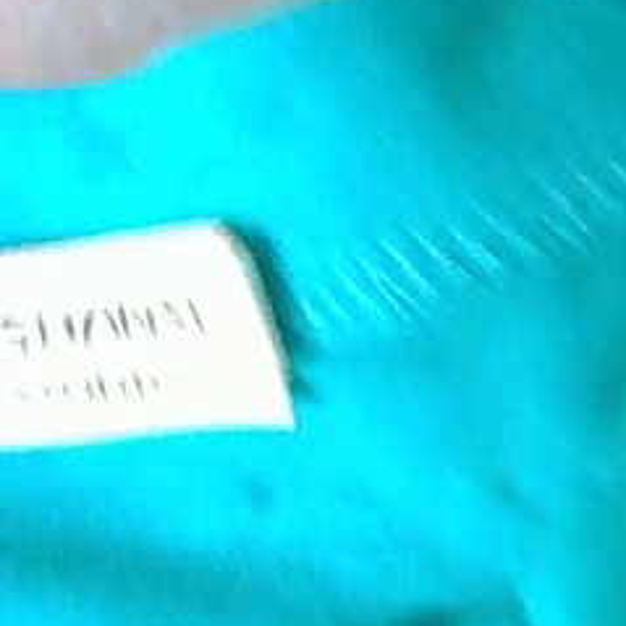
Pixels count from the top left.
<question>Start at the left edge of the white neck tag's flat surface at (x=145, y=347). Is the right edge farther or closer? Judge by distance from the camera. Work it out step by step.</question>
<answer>Normal (right, down, forward): x=-0.65, y=0.01, z=-0.76
Result: closer</answer>
